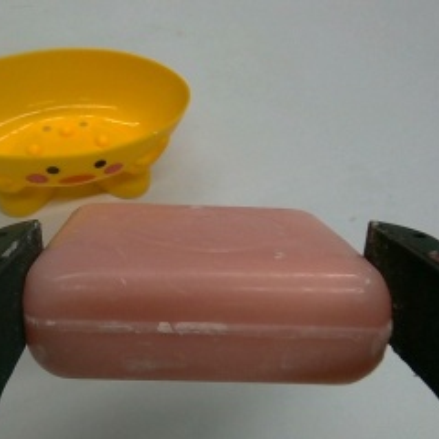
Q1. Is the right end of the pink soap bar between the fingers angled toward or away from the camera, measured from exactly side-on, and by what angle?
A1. 6 deg away from the camera

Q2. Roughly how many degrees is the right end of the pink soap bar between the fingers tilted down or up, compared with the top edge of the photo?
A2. 1 deg down

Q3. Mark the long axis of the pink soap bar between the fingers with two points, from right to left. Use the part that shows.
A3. [391, 317] and [23, 313]

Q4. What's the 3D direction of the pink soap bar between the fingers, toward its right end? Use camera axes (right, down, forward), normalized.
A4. x=0.99, y=0.01, z=0.14

